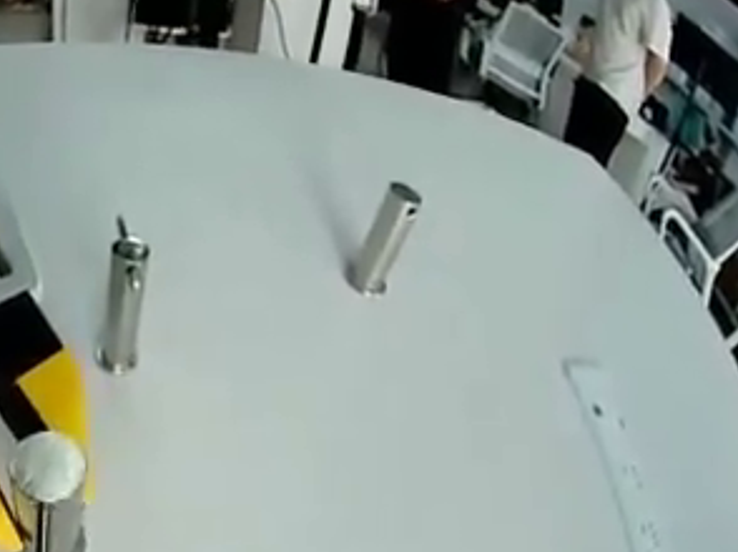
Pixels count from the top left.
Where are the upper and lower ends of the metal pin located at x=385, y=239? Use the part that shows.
x=407, y=187 and x=360, y=291
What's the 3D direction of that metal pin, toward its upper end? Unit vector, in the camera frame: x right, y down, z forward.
x=0.41, y=-0.75, z=-0.52
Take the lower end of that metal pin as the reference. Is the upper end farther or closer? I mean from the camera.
closer
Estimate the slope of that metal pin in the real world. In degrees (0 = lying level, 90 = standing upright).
88 degrees
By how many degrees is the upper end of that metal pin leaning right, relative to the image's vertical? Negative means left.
24
